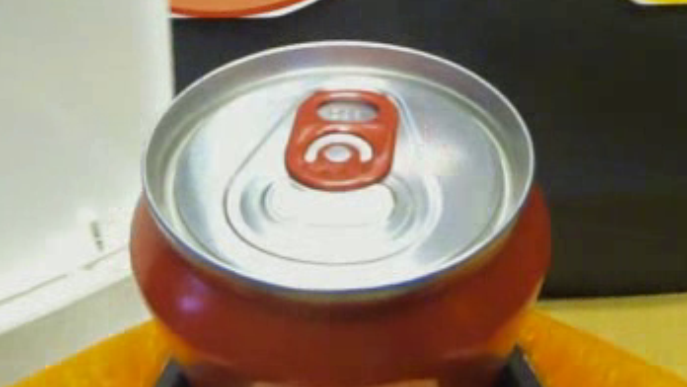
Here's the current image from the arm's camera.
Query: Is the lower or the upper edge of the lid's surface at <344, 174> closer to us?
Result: The lower edge
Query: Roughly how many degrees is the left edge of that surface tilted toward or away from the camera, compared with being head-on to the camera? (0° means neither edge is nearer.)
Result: Away from the camera by 2 degrees
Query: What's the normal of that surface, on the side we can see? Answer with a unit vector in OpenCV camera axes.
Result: (-0.03, -0.43, -0.90)
